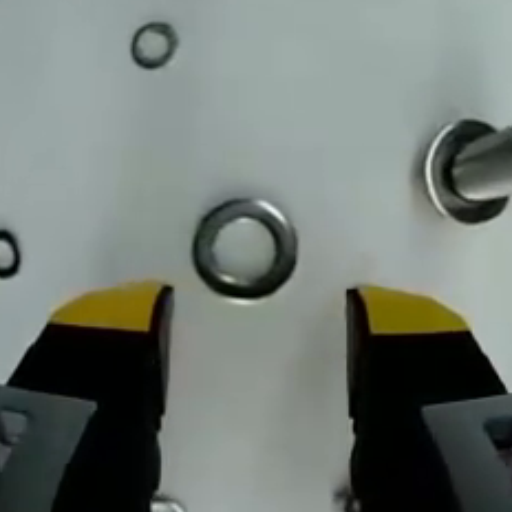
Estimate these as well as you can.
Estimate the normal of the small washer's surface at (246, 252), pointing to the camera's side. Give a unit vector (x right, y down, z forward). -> [-0.01, 0.06, -1.00]
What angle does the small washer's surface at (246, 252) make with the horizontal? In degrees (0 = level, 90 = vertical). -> 1 degree.
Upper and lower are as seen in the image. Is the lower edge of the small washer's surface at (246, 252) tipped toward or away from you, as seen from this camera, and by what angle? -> 3 degrees away.
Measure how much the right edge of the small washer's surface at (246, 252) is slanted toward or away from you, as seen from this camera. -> 2 degrees toward.
